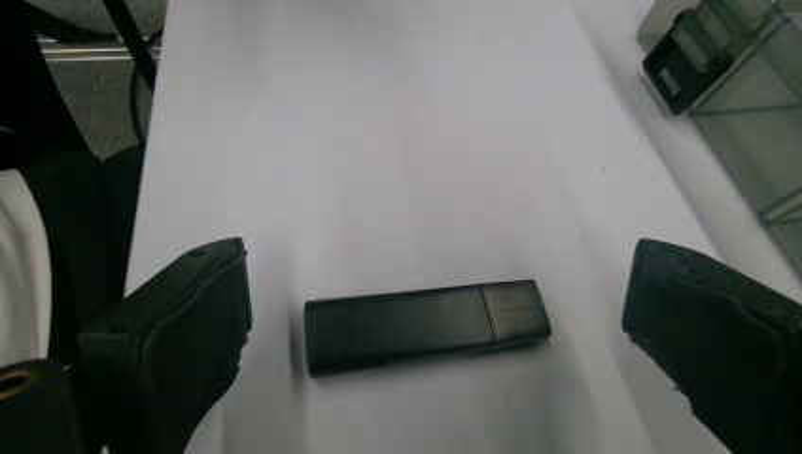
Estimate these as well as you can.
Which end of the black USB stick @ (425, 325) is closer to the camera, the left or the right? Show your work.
Ends: right (546, 310); left (305, 338)
Axis, left to right (right, down, forward): (0.98, -0.08, 0.16)
Result: the left end
